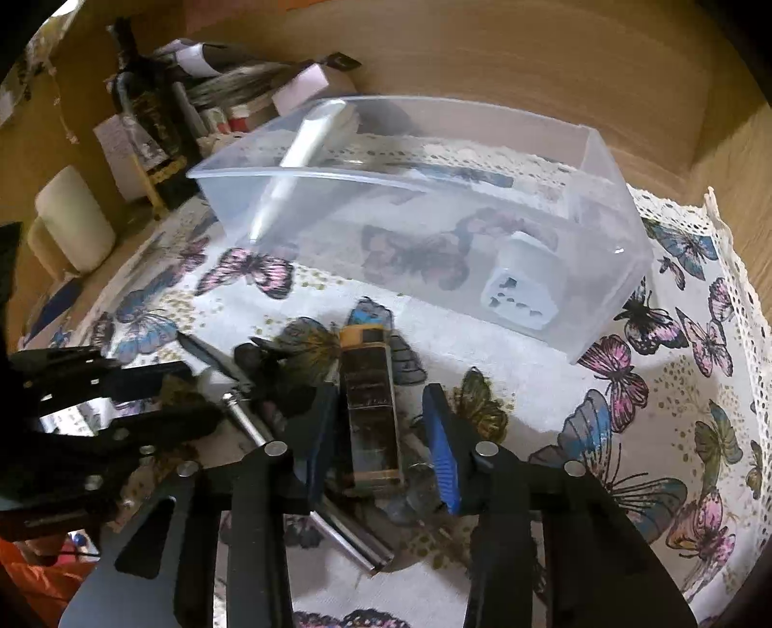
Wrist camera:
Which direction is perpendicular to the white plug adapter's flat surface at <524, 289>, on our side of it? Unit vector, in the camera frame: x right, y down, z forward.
[-0.45, 0.77, -0.45]

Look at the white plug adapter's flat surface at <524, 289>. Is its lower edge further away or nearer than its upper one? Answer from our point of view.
Further away.

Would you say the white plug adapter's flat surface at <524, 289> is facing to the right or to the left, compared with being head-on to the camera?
To the left.

